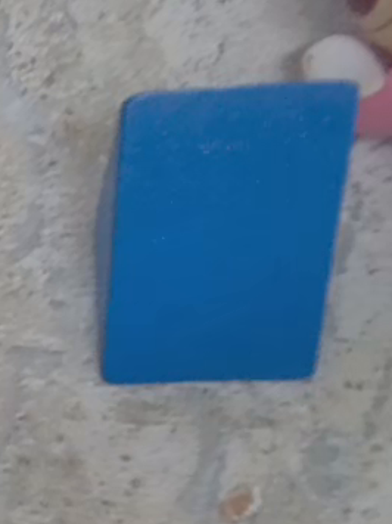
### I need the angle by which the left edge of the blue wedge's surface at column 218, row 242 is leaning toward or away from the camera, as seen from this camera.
toward by 14°

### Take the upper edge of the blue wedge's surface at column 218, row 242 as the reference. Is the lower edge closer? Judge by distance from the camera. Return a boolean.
false

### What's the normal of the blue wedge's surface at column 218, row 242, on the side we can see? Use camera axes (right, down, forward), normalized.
[0.23, 0.25, -0.94]

